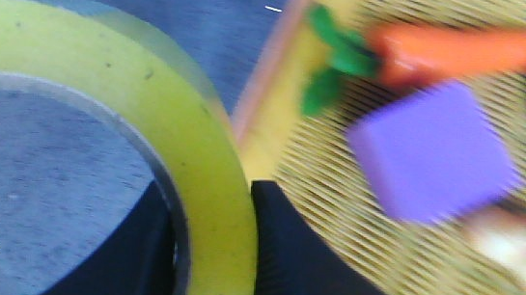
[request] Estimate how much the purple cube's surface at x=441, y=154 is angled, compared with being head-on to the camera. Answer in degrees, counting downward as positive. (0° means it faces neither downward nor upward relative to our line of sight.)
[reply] -6
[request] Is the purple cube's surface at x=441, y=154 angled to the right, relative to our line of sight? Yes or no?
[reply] Yes.
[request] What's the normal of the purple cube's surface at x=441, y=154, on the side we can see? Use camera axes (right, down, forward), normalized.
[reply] x=0.11, y=-0.10, z=-0.99
